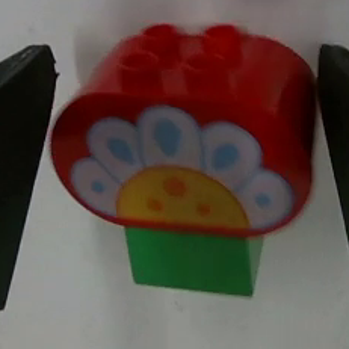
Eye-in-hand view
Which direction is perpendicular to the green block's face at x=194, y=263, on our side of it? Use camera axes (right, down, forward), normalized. x=-0.23, y=0.66, z=-0.72
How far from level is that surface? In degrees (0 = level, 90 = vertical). 4 degrees.
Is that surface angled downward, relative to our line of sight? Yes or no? Yes.
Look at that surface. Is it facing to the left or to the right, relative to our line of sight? To the left.
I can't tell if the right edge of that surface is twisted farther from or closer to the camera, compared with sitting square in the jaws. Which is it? Closer to the camera.
